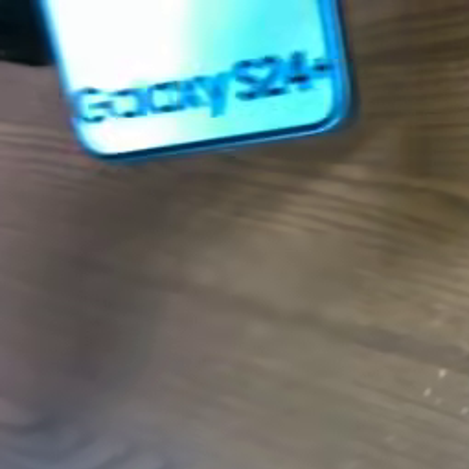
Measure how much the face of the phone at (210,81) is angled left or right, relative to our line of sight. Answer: 39 degrees left
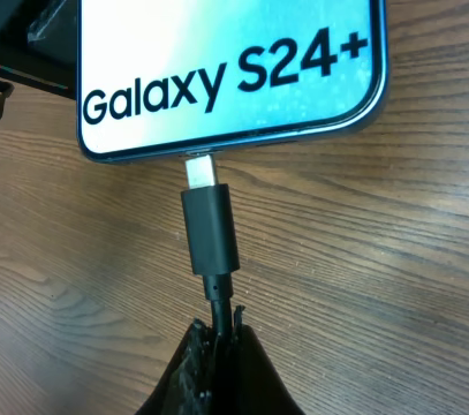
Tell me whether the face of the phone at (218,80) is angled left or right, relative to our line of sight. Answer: left
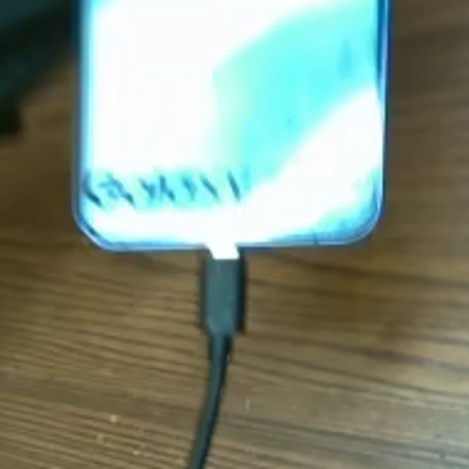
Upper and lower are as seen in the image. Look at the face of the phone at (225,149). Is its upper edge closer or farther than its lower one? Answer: farther
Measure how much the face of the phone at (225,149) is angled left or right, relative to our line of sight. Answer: 11 degrees left
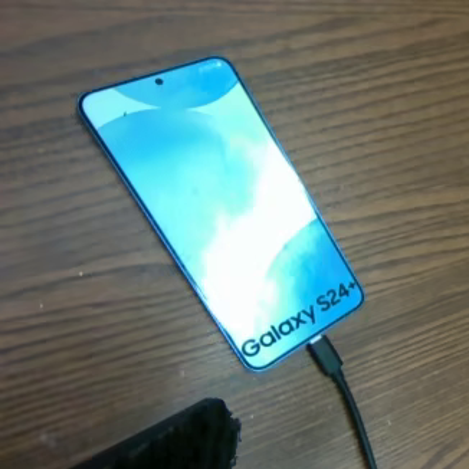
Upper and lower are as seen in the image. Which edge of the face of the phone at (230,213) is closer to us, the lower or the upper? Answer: the lower edge
